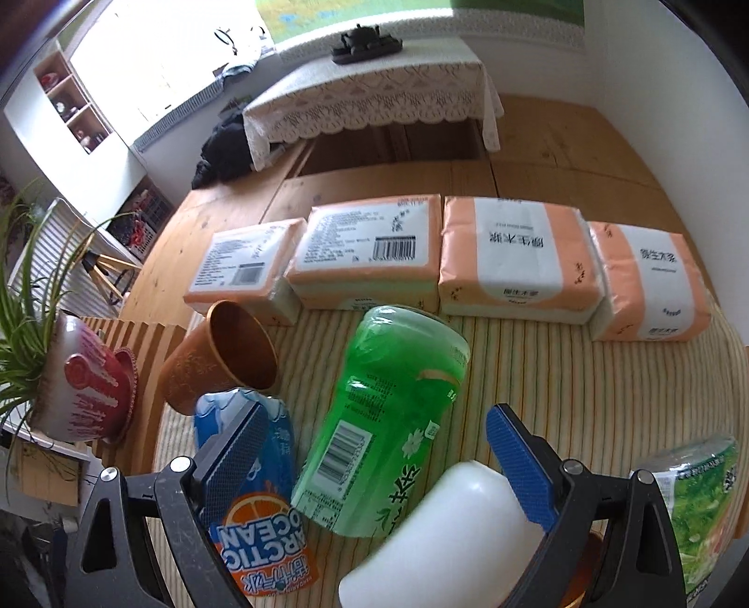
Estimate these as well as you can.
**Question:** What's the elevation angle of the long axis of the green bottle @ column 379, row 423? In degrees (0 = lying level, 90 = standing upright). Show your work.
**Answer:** Ends: upper column 419, row 311; lower column 334, row 532
Axis, lower to upper (right, down, forward): [0.35, -0.89, 0.30]
Up: [-0.23, -0.50, -0.83]
Result: 6°

